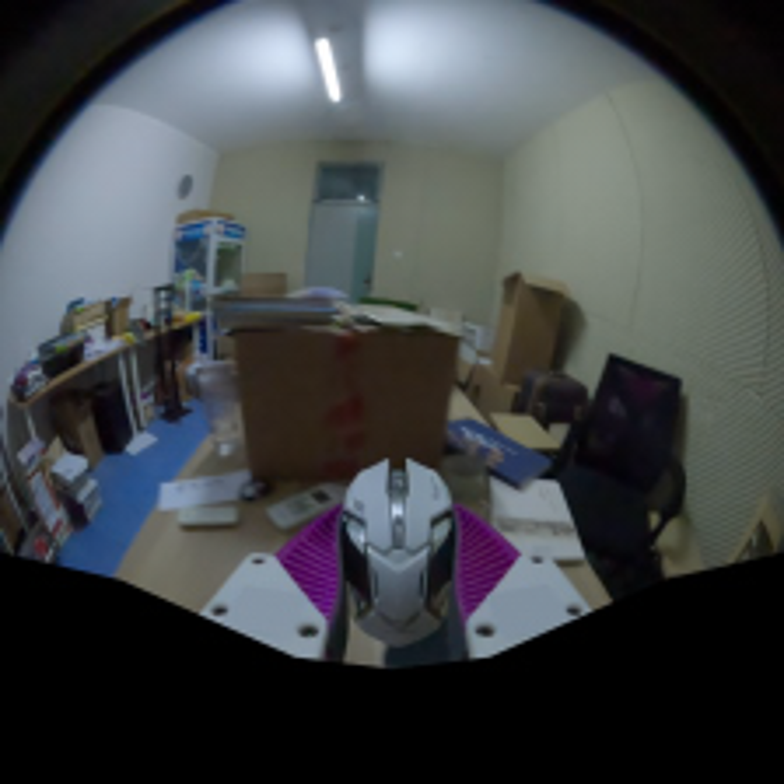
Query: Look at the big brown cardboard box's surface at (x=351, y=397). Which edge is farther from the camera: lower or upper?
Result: lower
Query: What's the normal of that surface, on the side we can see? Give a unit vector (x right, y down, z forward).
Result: (0.21, 0.36, -0.91)
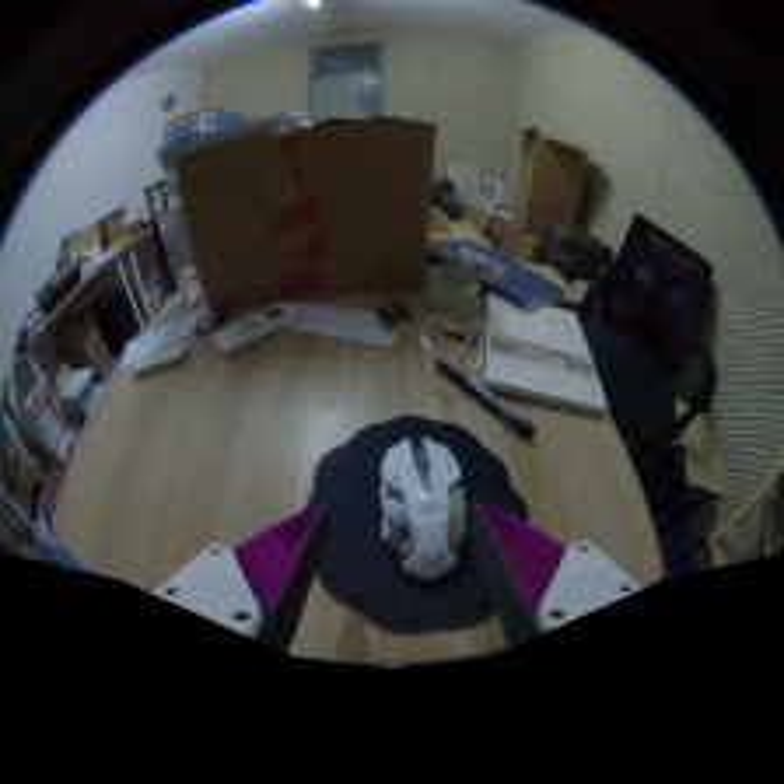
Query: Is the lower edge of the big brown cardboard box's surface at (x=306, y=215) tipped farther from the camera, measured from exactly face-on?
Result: yes
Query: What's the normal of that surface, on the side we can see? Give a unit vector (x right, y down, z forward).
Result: (0.16, 0.72, -0.68)
